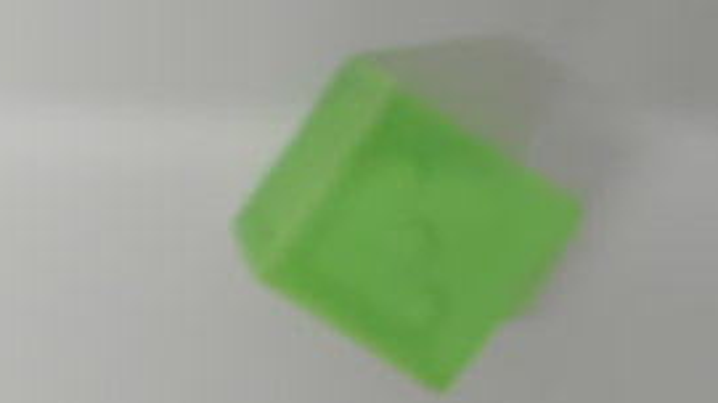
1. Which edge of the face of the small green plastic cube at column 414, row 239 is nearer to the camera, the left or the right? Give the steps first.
Normal (right, down, forward): (0.17, 0.16, -0.97)
Result: Left.
